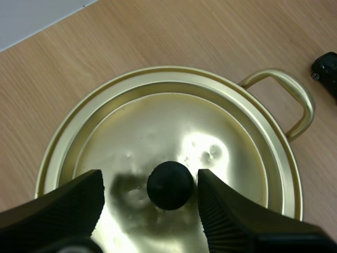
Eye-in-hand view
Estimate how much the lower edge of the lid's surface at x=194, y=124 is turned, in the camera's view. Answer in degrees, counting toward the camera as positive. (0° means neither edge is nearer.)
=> 17
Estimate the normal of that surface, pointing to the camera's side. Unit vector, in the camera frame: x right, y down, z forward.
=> [-0.03, -0.29, -0.96]
